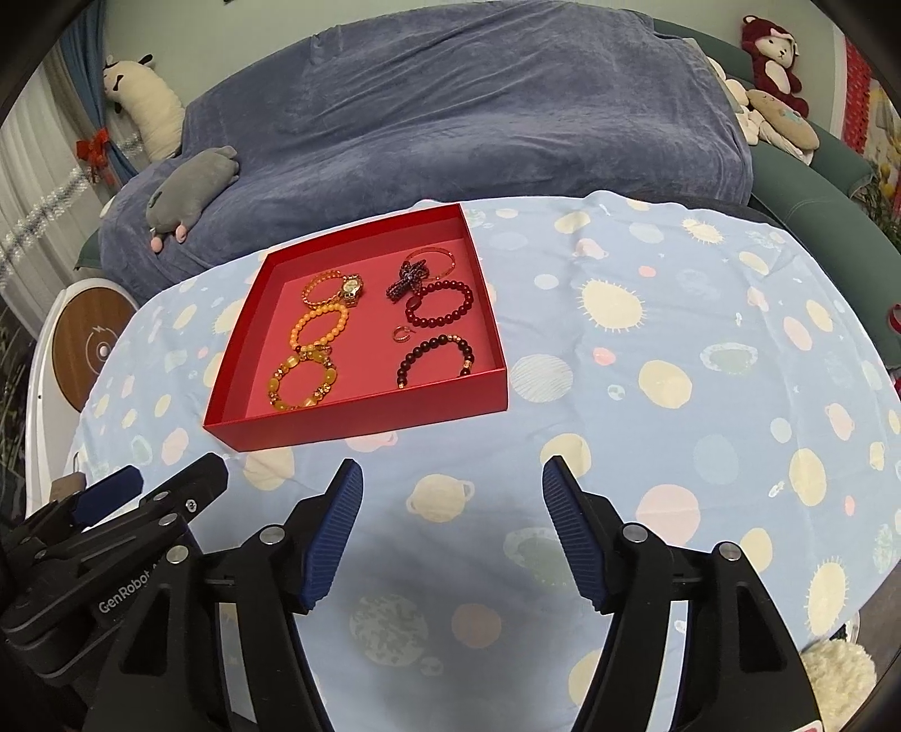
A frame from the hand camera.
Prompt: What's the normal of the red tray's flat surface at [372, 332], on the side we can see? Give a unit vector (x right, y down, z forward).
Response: (-0.16, -0.60, -0.79)

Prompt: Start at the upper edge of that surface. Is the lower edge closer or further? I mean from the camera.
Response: Closer

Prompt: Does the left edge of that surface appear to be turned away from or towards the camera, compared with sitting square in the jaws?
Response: Away from the camera

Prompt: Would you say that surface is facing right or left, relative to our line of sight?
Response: Left

